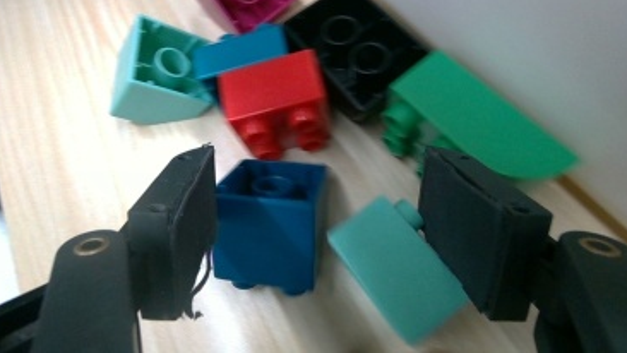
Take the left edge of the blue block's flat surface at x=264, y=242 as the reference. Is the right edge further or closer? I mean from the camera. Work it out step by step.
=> Normal (right, down, forward): [-0.14, 0.26, -0.96]
Result: Closer.
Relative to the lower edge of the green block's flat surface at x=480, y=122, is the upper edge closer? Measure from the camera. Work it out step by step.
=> Normal (right, down, forward): [-0.11, -0.31, -0.94]
Result: No.
